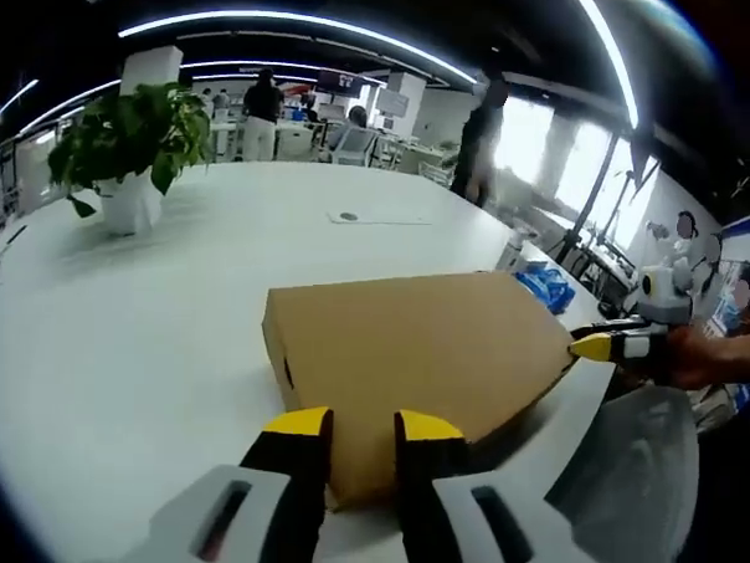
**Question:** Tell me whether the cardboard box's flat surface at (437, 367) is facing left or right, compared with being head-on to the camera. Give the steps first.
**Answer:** Normal (right, down, forward): x=0.26, y=-0.77, z=-0.58
Result: Right

